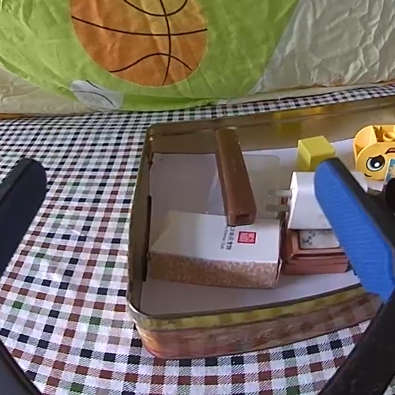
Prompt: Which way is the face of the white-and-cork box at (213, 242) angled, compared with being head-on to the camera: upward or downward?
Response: Up.

